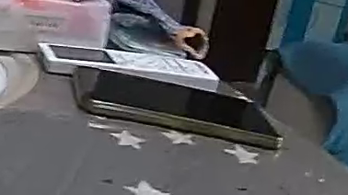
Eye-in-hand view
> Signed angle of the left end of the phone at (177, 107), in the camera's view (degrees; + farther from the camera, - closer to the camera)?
-17
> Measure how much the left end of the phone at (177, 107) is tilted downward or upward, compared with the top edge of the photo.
12 deg upward
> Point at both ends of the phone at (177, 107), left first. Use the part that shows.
(70, 86) and (283, 131)
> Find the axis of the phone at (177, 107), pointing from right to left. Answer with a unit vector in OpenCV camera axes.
x=-0.94, y=-0.18, z=-0.29
